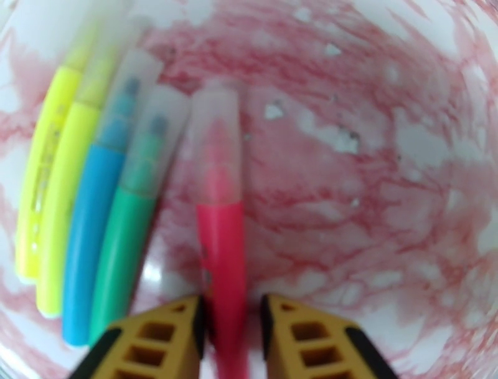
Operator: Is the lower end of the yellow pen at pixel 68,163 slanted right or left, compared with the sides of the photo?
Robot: Left.
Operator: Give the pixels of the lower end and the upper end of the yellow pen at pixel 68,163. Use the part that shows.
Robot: 50,317 and 129,18
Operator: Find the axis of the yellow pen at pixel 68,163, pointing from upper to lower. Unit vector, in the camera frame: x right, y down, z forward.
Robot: (-0.32, 0.95, 0.01)
